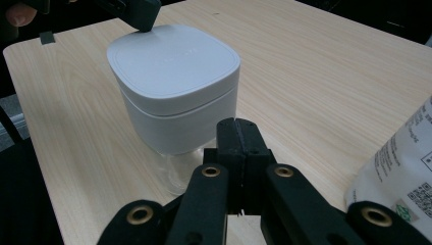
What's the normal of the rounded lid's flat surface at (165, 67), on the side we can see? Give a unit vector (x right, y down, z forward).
x=0.02, y=-0.67, z=-0.74
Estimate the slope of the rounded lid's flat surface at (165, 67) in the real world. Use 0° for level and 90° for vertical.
1 deg
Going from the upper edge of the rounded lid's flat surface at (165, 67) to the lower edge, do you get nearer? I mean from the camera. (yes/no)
Yes
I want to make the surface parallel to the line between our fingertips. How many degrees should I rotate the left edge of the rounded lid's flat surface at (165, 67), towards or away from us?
Turn it 1 deg away from us
